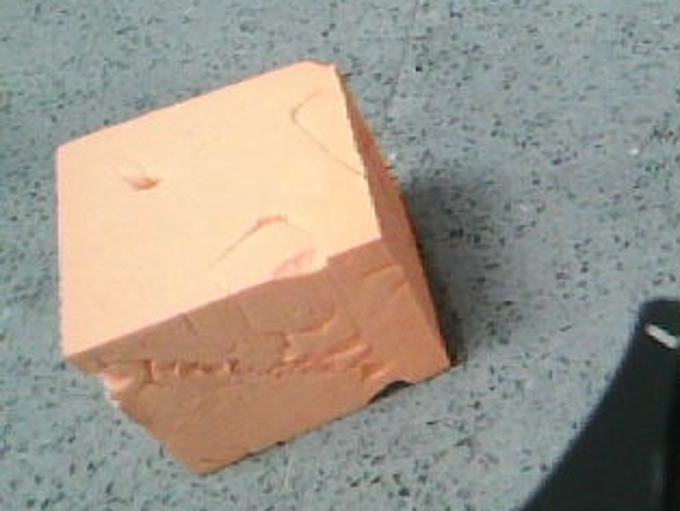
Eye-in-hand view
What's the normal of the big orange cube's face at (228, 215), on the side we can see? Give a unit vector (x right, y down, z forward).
[-0.31, -0.55, -0.78]

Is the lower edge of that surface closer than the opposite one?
Yep.

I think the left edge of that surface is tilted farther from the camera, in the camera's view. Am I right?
Yep.

